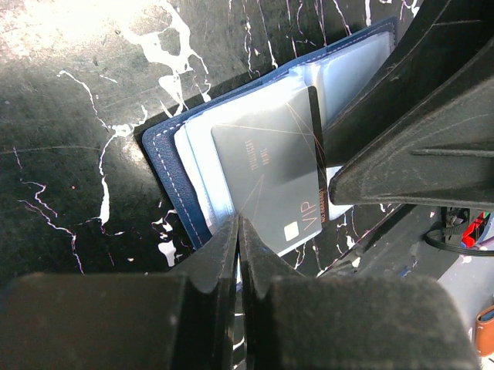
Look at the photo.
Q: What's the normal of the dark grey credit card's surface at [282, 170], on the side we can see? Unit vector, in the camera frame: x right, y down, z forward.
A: x=0.47, y=0.36, z=-0.80
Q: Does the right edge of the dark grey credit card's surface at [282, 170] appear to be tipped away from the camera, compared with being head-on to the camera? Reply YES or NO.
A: YES
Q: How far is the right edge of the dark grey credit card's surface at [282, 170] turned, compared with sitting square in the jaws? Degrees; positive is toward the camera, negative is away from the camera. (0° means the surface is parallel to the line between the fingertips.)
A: -27
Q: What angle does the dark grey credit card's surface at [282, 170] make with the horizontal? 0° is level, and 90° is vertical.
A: 8 degrees.
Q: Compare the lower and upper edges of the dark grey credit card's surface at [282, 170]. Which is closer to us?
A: The upper edge.
